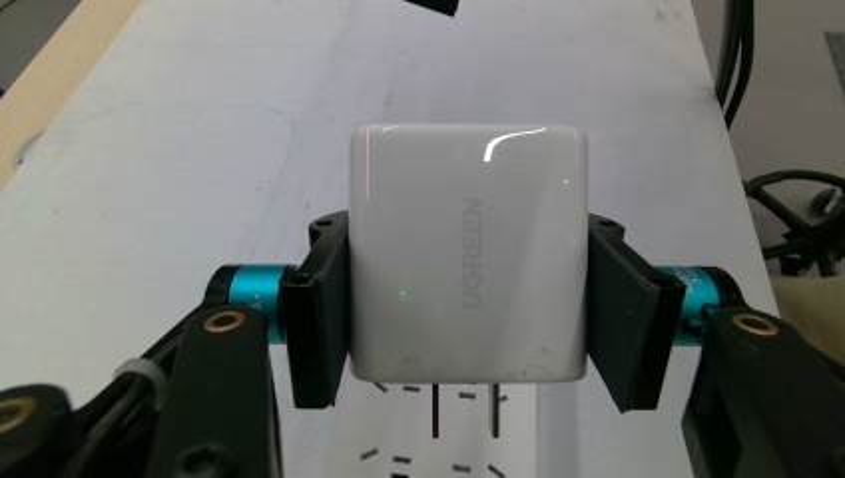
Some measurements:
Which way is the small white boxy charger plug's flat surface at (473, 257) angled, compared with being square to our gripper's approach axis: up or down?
Up
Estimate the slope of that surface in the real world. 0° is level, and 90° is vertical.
33 deg
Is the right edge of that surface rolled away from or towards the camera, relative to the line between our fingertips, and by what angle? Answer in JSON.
{"direction": "towards", "degrees": 1}
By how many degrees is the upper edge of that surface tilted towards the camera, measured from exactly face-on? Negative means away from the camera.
6
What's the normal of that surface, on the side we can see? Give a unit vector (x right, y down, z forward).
x=-0.03, y=0.07, z=-1.00
